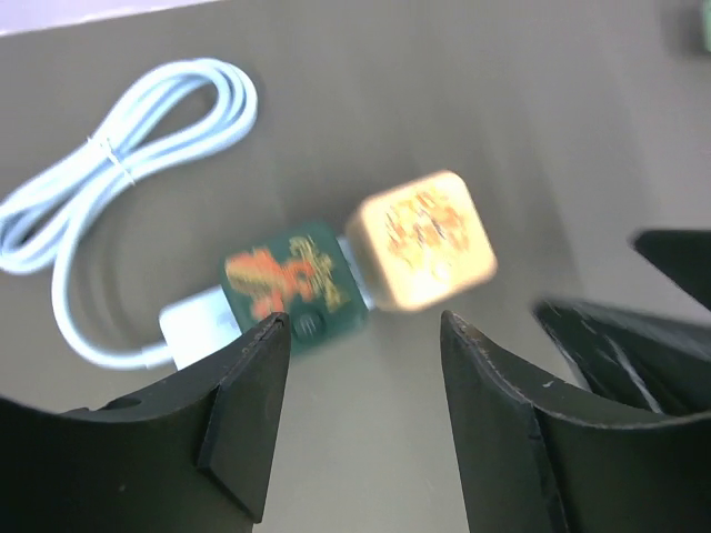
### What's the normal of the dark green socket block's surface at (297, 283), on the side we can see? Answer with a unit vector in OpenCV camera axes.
(0.16, -0.10, -0.98)

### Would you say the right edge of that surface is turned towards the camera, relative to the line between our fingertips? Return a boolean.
false

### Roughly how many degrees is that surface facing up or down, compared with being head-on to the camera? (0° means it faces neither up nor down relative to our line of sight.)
4 deg up

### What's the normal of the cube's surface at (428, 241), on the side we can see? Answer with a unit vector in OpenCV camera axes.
(0.14, -0.10, -0.98)

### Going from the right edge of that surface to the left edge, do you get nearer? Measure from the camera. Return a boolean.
true

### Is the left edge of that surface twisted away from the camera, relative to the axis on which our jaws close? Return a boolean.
false

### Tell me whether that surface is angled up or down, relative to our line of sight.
up

